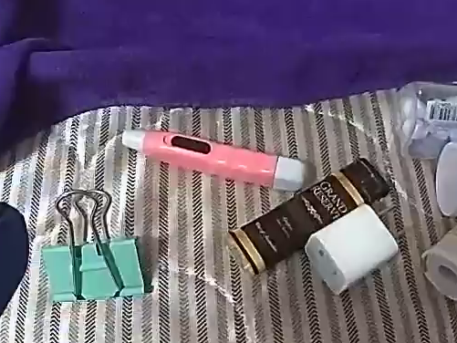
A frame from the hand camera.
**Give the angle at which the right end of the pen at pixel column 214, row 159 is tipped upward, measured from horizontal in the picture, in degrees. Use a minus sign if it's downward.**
-13

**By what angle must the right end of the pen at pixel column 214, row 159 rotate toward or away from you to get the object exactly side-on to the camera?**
turn it 6° away from me

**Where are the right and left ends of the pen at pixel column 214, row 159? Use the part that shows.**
column 307, row 179 and column 121, row 136

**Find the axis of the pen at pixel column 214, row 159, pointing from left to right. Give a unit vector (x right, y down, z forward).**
x=0.97, y=0.22, z=-0.08

